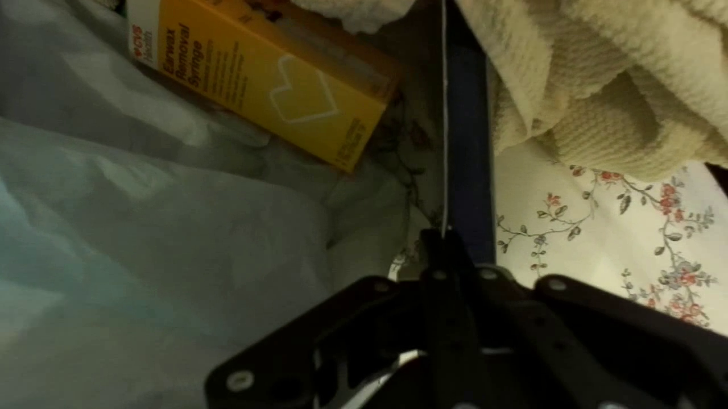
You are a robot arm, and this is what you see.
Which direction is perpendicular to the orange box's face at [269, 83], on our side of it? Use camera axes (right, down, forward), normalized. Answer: [-0.25, 0.75, -0.61]
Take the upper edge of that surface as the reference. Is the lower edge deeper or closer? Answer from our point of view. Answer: Deeper
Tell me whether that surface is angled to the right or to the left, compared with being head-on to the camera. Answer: To the left
